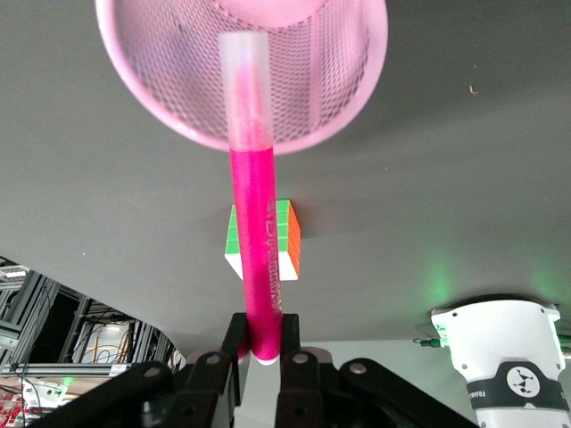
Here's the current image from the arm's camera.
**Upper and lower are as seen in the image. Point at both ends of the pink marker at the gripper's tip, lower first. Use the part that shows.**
(266,364) and (243,31)

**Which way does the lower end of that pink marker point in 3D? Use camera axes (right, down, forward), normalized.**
x=0.03, y=0.94, z=0.34

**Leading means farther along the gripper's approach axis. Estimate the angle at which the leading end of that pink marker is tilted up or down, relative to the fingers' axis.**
74° down

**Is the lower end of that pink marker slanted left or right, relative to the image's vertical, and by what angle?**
4° right

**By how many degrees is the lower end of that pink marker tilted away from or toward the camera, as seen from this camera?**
22° away from the camera

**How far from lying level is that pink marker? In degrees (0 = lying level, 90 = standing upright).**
36°

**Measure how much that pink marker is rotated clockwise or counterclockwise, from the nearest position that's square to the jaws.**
1° counterclockwise

